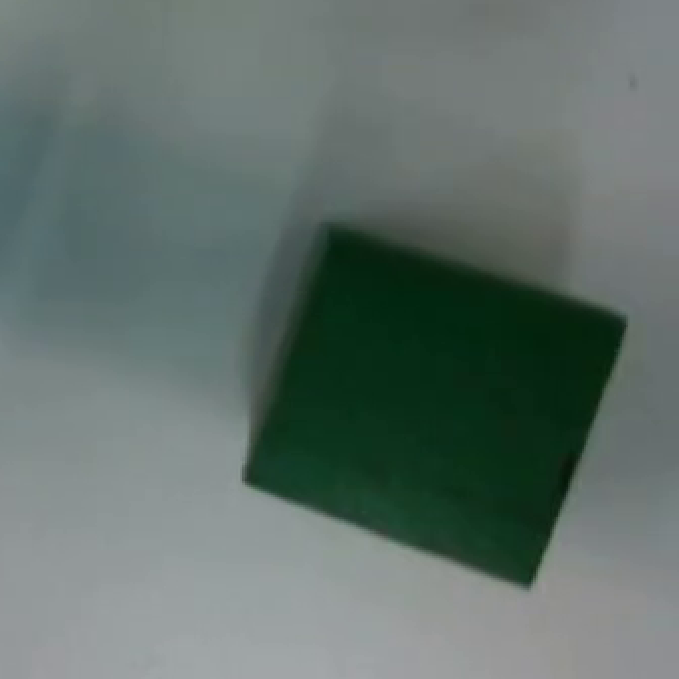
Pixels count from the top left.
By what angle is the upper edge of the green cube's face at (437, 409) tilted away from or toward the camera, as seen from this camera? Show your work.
Normal (right, down, forward): [0.02, 0.05, -1.00]
Result: 6 deg toward.
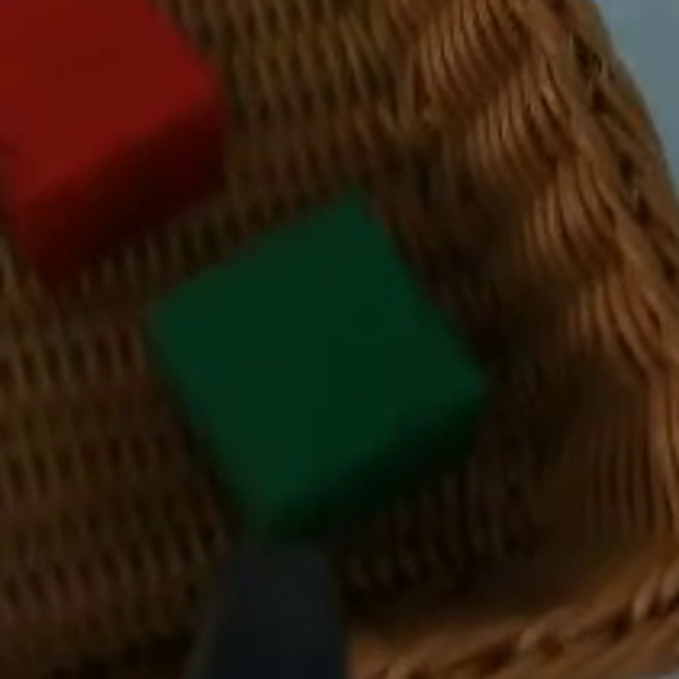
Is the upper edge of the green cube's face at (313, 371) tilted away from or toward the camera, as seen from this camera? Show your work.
Normal (right, down, forward): [0.03, -0.37, -0.93]
Result: Away.
